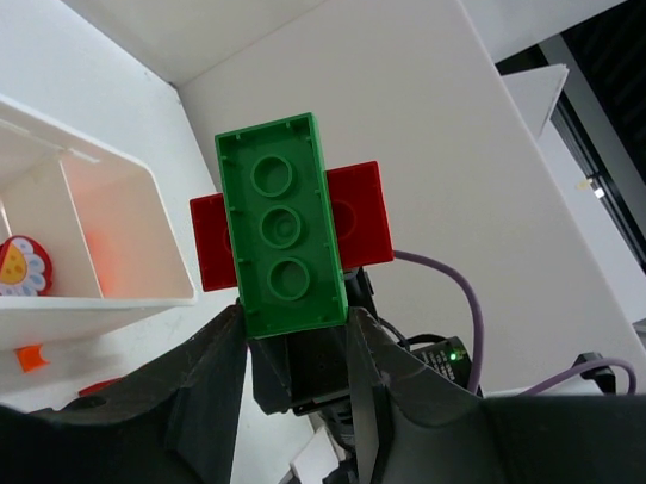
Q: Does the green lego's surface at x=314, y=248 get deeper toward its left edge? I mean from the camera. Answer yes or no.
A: yes
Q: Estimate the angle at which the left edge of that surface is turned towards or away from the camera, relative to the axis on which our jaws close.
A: away by 10 deg
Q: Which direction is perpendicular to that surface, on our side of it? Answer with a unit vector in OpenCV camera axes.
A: x=-0.17, y=-0.03, z=-0.99
